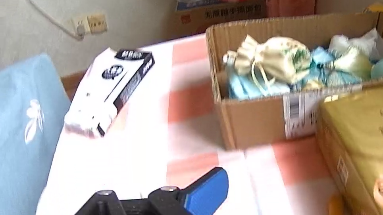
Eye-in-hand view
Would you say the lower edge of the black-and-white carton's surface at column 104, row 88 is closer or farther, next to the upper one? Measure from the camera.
closer

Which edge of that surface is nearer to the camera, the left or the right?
right

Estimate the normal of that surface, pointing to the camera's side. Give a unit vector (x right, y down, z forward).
[-0.21, -0.71, -0.67]

